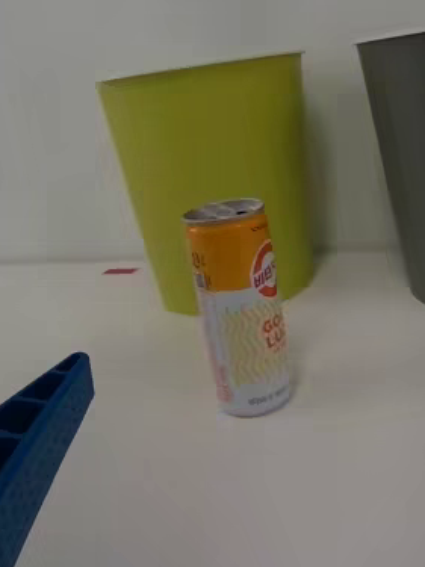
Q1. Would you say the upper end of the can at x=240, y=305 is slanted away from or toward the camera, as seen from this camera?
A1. Toward.

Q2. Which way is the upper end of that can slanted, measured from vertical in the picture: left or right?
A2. Left.

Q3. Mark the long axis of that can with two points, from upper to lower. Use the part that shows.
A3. x=221, y=201 and x=260, y=414

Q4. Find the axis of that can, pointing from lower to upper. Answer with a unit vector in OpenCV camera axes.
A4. x=-0.19, y=-0.93, z=-0.32

